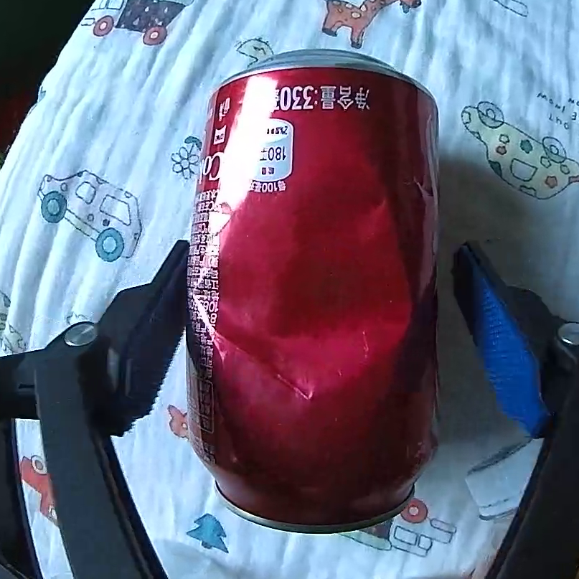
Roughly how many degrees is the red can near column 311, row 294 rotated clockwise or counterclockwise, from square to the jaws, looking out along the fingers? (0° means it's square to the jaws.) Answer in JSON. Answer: {"direction": "clockwise", "degrees": 1}
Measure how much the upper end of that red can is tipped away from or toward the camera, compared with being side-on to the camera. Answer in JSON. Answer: {"direction": "toward", "degrees": 2}
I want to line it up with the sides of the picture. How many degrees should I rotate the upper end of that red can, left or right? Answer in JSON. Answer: {"turn": "left", "degrees": 1}
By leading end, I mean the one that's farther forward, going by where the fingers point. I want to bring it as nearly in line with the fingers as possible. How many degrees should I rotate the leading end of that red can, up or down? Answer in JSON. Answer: {"turn": "down", "degrees": 56}
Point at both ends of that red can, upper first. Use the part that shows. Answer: column 315, row 50 and column 309, row 531
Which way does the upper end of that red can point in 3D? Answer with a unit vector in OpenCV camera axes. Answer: (0.02, -1.00, -0.02)
